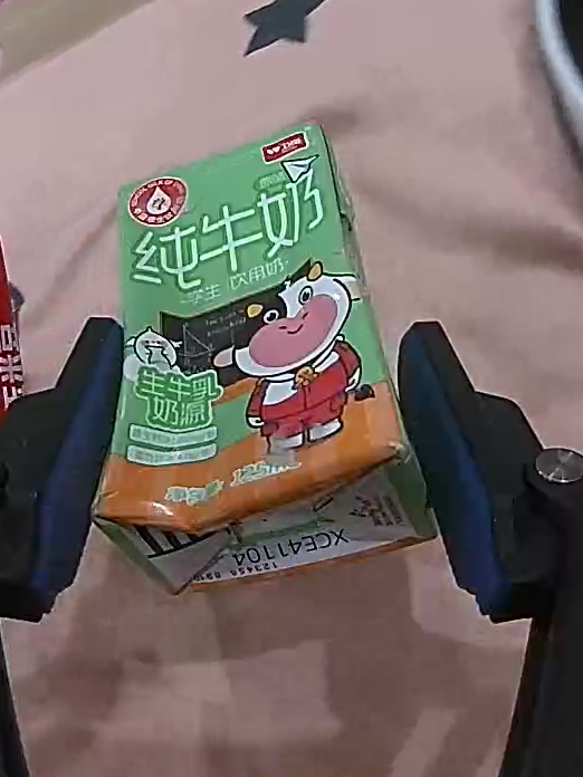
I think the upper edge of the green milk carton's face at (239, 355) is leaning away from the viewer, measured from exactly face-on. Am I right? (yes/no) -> yes
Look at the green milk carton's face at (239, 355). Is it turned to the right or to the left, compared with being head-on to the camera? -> left
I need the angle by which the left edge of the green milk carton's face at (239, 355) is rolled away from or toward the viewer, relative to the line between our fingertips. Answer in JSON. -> {"direction": "away", "degrees": 17}
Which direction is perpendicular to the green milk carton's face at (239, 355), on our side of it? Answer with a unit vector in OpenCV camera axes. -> x=-0.26, y=-0.41, z=-0.88
